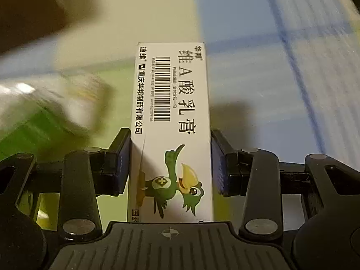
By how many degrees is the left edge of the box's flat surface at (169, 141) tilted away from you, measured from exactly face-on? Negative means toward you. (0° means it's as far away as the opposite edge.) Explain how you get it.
Normal (right, down, forward): x=-0.01, y=-0.36, z=-0.93
Result: 2
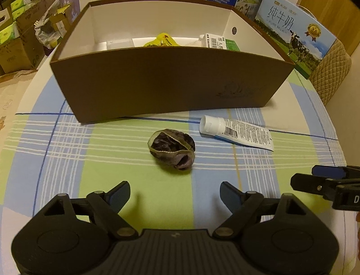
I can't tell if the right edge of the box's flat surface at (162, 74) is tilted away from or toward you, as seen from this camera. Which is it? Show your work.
Normal (right, down, forward): x=0.22, y=0.88, z=-0.42
Result: away
